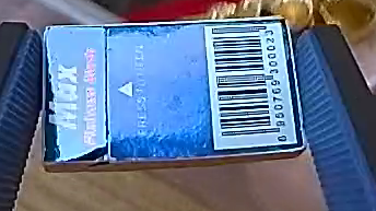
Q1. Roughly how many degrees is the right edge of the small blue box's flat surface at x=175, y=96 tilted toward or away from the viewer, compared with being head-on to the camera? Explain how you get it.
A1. Normal (right, down, forward): (0.06, -0.29, -0.95)
Result: Away from the viewer by 3 deg.

